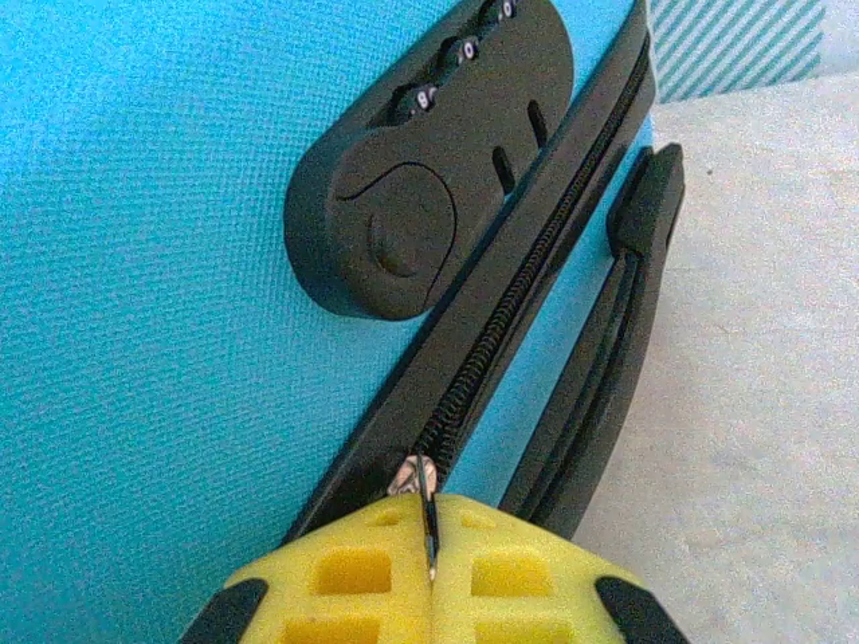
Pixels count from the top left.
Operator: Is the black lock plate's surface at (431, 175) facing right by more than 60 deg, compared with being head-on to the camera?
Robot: no
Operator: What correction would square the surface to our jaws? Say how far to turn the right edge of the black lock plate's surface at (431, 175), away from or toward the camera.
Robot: turn it toward the camera by 46 deg
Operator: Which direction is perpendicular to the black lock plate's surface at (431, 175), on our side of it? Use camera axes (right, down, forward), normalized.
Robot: x=0.72, y=0.05, z=-0.69
